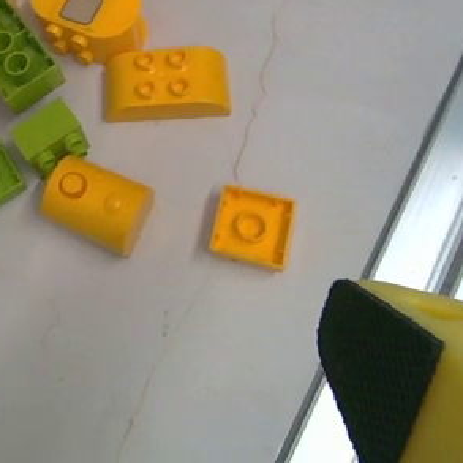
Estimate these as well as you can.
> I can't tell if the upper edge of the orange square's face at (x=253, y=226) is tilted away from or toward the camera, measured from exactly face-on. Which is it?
Away
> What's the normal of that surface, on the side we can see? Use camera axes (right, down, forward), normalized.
x=0.01, y=-0.24, z=-0.97
